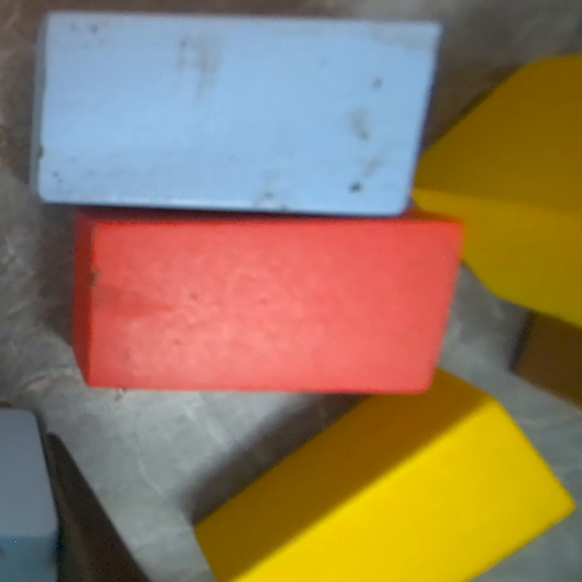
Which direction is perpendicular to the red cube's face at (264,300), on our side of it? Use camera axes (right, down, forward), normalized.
[0.53, 0.35, -0.77]
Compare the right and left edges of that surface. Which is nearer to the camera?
The left edge
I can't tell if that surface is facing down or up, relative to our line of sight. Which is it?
Down
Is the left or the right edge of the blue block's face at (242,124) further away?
The right edge
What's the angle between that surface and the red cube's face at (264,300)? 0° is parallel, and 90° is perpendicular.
1°
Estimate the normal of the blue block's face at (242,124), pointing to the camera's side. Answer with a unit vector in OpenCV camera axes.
[0.54, 0.35, -0.77]
